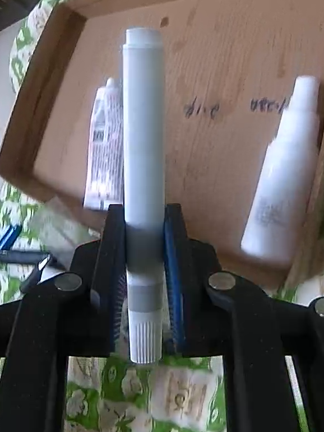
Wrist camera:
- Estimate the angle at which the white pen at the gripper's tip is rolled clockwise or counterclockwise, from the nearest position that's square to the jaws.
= Counterclockwise by 1 degree.
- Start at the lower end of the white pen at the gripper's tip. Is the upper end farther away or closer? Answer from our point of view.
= Closer.
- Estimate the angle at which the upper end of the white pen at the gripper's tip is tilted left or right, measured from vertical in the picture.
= 0 degrees.
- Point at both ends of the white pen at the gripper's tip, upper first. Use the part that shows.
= (142,27) and (145,363)
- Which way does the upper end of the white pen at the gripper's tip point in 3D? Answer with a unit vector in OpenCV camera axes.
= x=0.00, y=-0.94, z=-0.35
